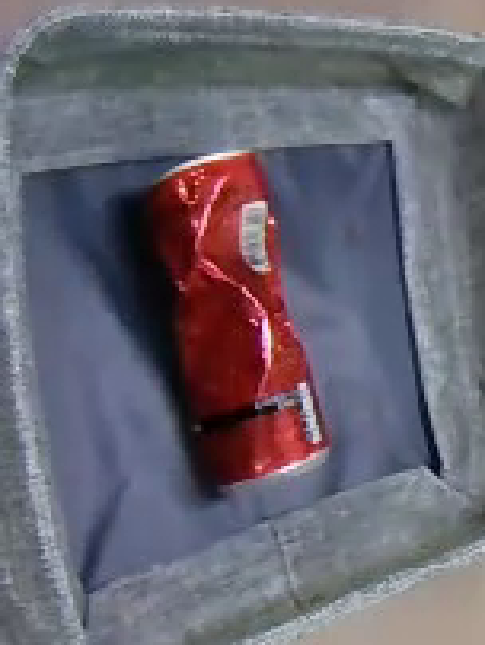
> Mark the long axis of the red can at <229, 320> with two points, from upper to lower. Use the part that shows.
<198, 158> and <269, 479>
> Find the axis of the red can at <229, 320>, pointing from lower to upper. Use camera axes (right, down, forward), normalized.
(-0.26, -0.96, 0.00)
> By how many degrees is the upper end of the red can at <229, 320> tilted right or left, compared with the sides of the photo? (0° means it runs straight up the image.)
12° left
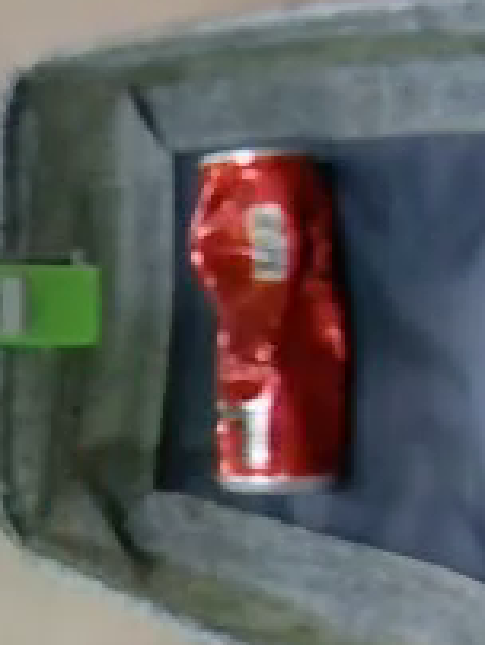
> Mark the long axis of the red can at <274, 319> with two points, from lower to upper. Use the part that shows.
<289, 491> and <248, 149>
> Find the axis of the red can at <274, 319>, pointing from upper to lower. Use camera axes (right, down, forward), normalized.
(0.11, 0.99, -0.11)
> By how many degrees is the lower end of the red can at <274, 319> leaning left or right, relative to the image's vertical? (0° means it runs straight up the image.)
7° right
